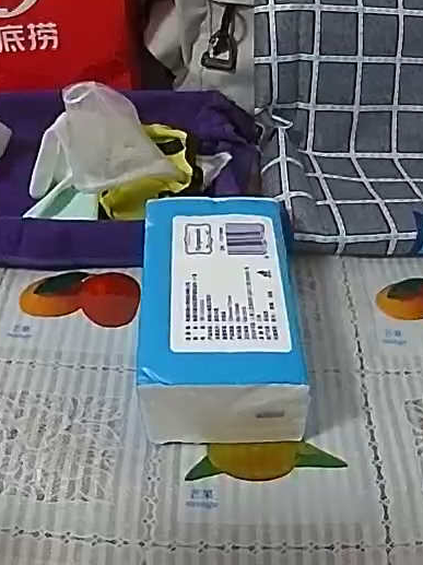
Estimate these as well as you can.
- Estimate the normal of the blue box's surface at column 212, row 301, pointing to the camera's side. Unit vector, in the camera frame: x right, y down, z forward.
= x=0.01, y=-0.72, z=-0.69
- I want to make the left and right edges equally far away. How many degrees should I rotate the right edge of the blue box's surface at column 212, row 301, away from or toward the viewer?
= turn it toward the viewer by 1 deg
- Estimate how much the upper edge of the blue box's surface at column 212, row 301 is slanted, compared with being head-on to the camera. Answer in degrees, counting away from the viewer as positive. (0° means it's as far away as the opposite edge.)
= 45
